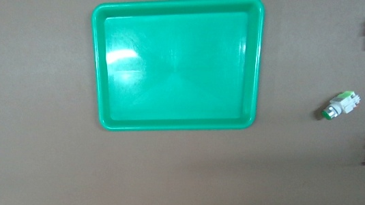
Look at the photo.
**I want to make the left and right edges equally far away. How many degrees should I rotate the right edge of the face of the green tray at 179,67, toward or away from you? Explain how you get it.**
Normal (right, down, forward): x=0.07, y=0.07, z=-0.99
Result: turn it toward me by 3°

